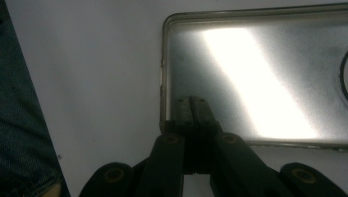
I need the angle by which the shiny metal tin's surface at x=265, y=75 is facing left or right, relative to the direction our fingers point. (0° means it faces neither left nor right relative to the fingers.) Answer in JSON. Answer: {"direction": "left", "degrees": 9}
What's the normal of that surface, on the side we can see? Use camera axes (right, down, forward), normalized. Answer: [-0.14, -0.06, -0.99]
